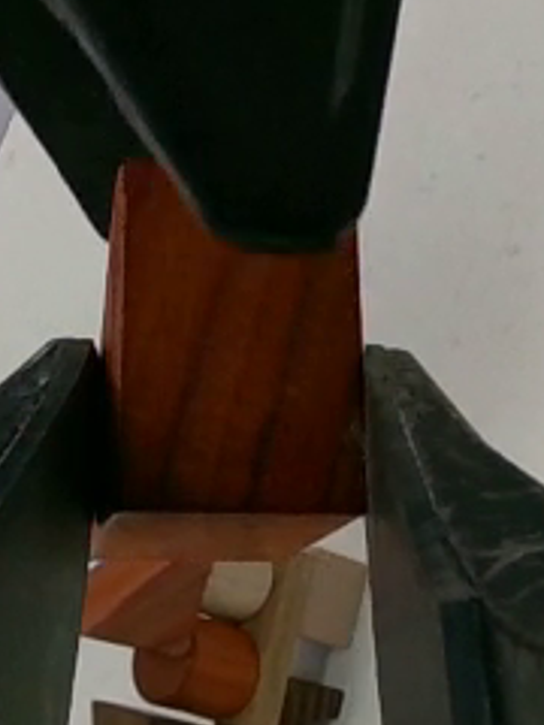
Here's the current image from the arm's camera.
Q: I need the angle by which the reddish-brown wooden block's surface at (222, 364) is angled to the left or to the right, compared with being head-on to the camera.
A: Right by 5 degrees.
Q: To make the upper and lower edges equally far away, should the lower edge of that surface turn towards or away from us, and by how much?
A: Turn it away from us by 15 degrees.
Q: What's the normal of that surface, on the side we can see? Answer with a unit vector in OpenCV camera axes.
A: x=0.12, y=-0.26, z=-0.96
